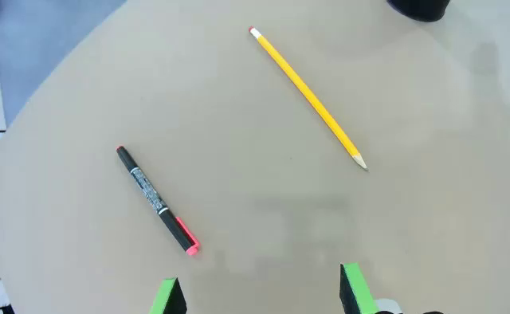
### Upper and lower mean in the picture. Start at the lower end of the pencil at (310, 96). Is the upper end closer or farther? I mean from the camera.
farther

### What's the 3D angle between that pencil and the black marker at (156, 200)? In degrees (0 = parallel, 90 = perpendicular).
8 deg

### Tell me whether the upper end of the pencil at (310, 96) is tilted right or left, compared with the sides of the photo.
left

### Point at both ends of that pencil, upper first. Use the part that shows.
(249, 27) and (366, 169)

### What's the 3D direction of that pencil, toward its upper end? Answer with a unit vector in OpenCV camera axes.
[-0.54, -0.79, 0.28]

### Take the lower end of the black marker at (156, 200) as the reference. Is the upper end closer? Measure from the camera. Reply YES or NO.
NO

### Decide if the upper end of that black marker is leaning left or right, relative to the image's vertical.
left

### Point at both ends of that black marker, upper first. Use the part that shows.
(118, 147) and (196, 252)

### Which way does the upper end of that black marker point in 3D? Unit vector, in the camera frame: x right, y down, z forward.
[-0.66, -0.70, 0.28]

